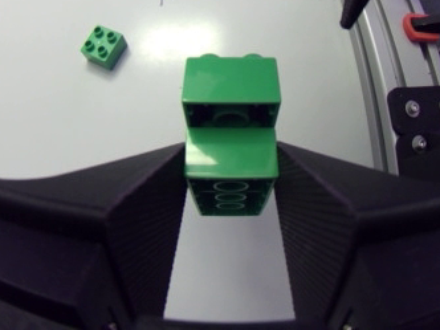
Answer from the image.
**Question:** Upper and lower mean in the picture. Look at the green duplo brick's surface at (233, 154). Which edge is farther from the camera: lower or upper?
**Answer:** upper

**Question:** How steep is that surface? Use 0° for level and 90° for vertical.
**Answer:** 8°

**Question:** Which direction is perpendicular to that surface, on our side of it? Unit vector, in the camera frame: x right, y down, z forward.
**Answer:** [-0.01, -0.27, -0.96]

